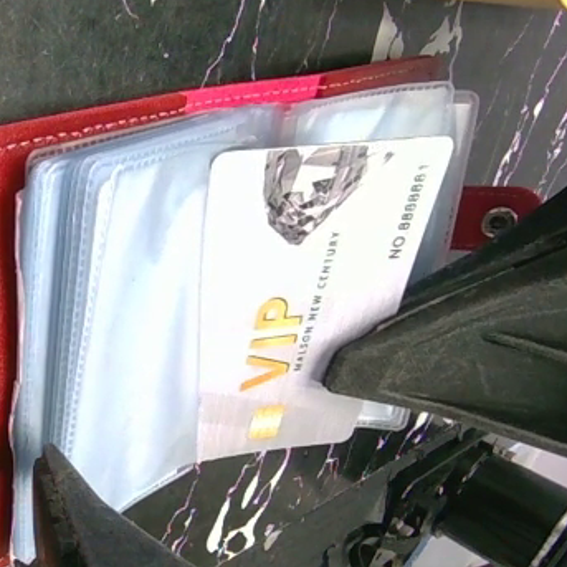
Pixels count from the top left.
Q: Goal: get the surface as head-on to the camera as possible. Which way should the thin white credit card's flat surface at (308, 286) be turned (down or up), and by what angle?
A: Turn it up by 34°
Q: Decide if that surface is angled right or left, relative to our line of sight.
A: Right
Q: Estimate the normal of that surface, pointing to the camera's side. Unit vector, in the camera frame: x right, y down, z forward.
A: x=0.39, y=0.50, z=-0.77
